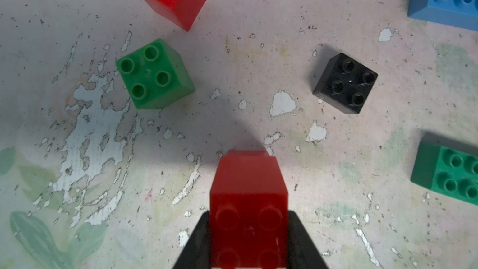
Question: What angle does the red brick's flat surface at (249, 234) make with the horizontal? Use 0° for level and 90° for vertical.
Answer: 0°

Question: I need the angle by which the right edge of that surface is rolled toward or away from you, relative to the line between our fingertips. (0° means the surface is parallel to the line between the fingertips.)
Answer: 1° away

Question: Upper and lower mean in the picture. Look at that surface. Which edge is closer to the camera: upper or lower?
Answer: upper

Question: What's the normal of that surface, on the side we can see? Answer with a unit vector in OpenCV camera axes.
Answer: [-0.03, 0.13, -0.99]

